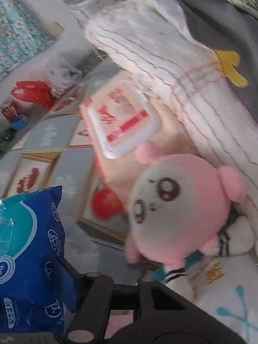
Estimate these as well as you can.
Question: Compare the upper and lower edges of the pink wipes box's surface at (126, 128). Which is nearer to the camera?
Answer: lower

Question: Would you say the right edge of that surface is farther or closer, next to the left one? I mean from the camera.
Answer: closer

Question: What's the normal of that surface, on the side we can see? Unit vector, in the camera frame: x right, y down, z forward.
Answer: (-0.47, -0.45, -0.76)

